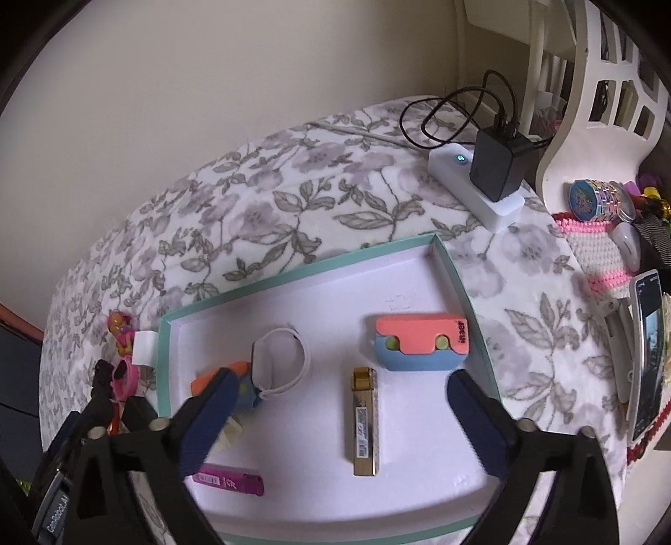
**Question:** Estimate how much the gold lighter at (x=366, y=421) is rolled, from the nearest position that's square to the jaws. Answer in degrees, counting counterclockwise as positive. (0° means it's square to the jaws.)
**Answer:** 0

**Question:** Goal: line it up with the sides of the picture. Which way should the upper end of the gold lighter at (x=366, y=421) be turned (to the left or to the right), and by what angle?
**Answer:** 0°.

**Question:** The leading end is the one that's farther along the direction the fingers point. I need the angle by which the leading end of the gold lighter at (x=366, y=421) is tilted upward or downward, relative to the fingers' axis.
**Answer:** 51° up.

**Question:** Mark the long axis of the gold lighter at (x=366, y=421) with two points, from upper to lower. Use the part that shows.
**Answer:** (x=365, y=367) and (x=366, y=476)

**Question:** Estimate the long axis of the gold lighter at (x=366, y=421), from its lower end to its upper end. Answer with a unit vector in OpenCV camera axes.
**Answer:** [0.01, -0.87, 0.49]

